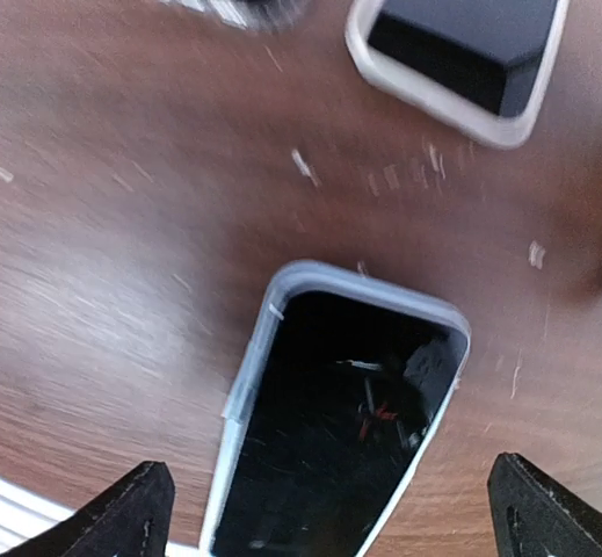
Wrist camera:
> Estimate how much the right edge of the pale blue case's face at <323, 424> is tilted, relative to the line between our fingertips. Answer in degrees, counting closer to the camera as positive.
-7
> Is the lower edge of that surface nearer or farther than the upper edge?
Farther
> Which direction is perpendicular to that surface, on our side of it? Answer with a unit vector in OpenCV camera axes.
[0.06, 0.21, -0.98]
